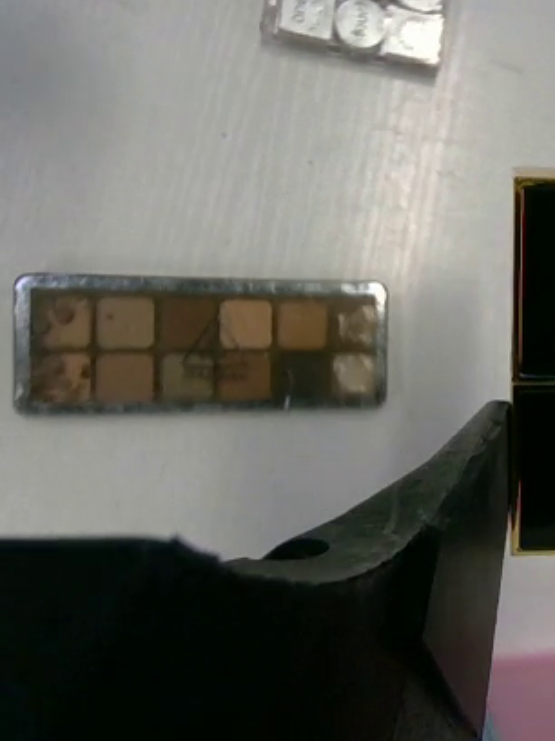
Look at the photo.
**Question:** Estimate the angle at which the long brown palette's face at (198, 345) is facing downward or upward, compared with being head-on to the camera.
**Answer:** 0°

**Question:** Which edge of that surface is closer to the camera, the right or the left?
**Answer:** right

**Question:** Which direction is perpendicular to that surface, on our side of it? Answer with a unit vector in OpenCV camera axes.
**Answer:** (-0.11, 0.03, -0.99)

